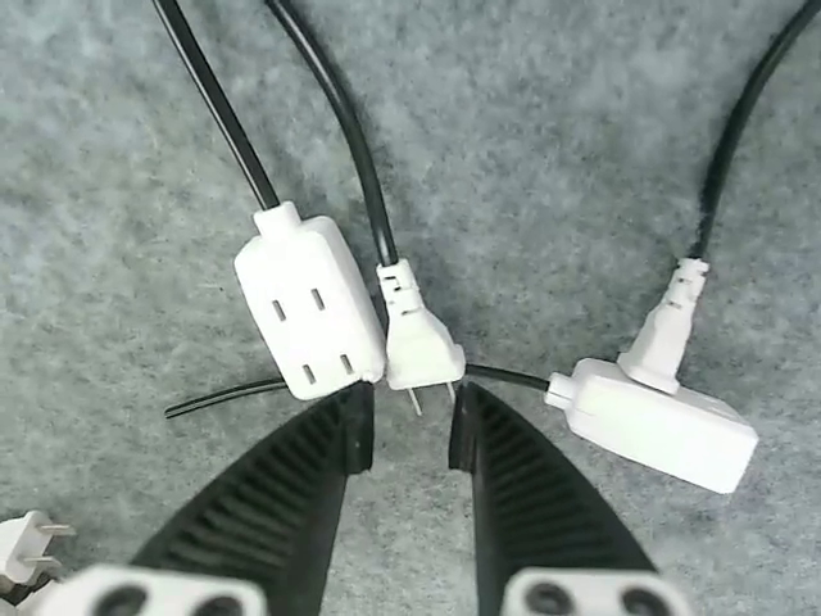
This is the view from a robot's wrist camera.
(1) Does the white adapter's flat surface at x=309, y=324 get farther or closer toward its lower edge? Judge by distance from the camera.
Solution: farther
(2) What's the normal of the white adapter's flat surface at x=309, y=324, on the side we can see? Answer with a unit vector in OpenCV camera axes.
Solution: [-0.07, 0.37, -0.93]
